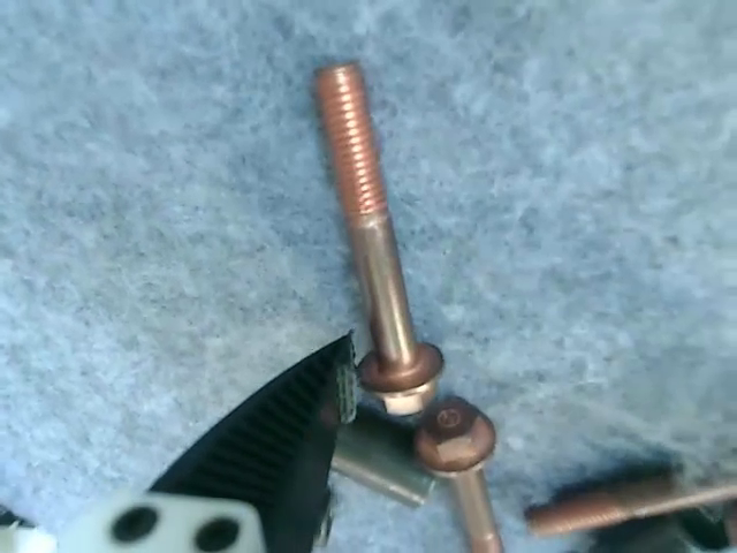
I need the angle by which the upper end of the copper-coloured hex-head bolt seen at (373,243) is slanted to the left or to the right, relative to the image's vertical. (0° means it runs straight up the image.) 12° left
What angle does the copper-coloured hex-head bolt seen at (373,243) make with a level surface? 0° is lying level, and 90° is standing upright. 4°
